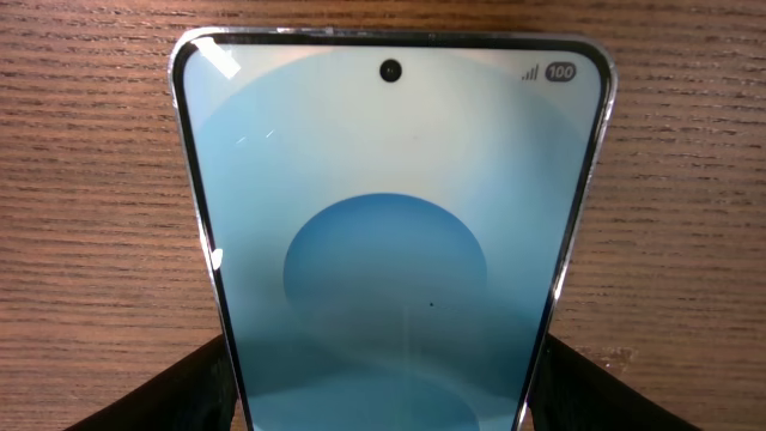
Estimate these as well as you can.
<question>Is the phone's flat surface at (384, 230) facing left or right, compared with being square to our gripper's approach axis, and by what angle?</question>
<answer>right by 1°</answer>
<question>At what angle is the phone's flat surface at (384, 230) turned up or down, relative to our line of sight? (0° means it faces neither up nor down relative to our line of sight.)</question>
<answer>down by 26°</answer>
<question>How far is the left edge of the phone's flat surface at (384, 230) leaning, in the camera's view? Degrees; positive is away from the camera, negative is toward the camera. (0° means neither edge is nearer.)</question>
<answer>-1</answer>
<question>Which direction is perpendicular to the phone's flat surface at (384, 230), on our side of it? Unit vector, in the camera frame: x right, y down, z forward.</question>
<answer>(0.01, 0.41, -0.91)</answer>
